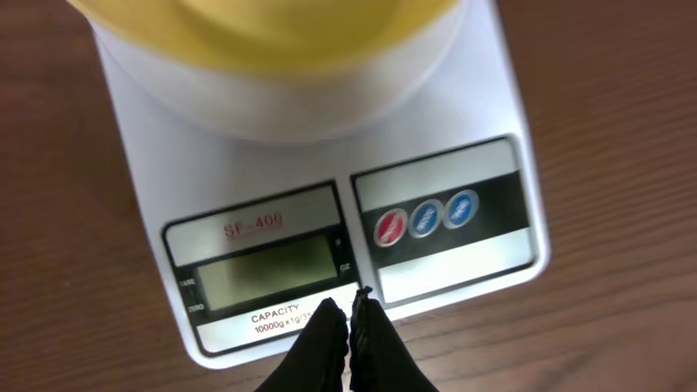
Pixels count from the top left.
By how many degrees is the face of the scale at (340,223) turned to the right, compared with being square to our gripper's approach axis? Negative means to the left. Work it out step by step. Normal (right, down, forward): (0.07, 0.08, -0.99)
Fingers: (0.01, -0.44, 0.90)
Result: 5
